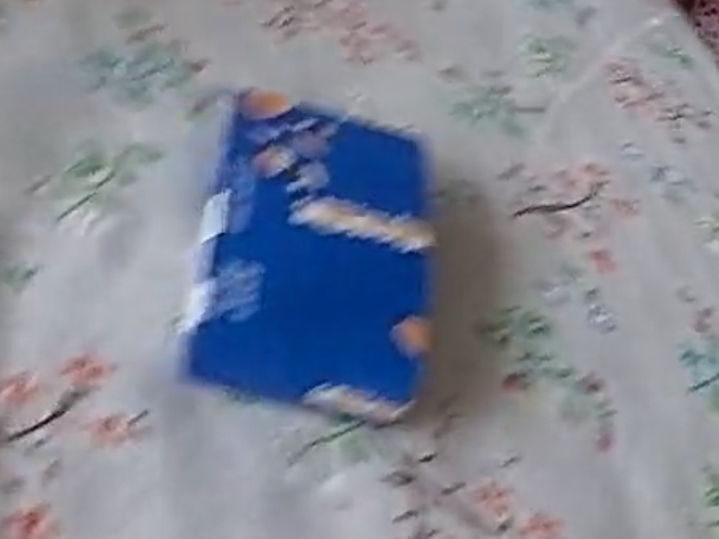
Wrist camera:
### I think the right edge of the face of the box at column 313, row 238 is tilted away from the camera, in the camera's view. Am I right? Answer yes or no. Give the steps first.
Normal (right, down, forward): (0.32, -0.62, -0.72)
Result: yes

